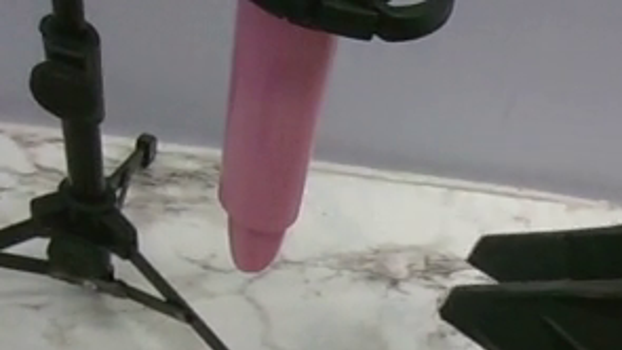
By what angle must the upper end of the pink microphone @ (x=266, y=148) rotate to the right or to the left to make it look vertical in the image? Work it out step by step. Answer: Ends: upper (x=286, y=15); lower (x=247, y=272)
Result: turn it 9° left
